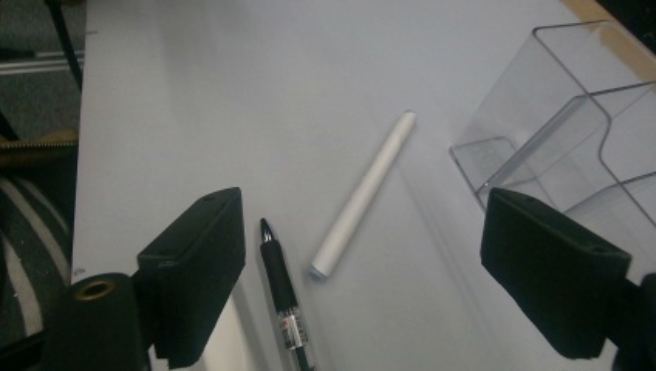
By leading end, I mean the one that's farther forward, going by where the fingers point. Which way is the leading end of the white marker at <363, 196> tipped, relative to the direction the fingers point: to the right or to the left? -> Right.
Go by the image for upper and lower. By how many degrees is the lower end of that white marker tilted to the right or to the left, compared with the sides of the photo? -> 30° left.
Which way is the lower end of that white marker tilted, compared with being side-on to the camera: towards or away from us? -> Towards.
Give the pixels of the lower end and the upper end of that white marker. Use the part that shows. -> <314, 278> and <412, 112>
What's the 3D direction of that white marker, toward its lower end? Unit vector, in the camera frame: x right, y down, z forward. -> [-0.48, 0.72, -0.50]
